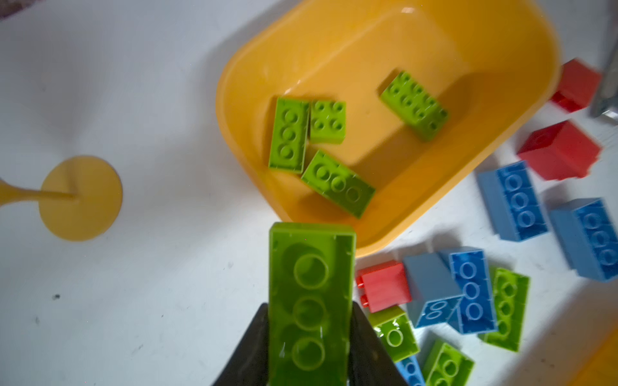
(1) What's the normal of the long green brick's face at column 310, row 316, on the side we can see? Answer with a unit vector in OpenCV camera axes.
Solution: [-0.01, -0.01, -1.00]
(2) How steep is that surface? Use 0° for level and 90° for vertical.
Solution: 4°.
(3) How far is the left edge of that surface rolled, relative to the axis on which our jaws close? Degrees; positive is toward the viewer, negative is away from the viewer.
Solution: -1
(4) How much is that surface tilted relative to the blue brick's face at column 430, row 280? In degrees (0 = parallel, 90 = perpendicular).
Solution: 51°.
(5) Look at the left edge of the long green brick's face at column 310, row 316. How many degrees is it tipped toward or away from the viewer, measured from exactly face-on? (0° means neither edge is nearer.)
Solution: 0°.
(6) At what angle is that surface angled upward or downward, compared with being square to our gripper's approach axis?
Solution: Upward by 29°.
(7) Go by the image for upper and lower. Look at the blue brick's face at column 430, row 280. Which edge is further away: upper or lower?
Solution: The upper edge.
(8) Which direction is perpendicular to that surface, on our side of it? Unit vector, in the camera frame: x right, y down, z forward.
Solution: [-0.09, -0.79, -0.61]
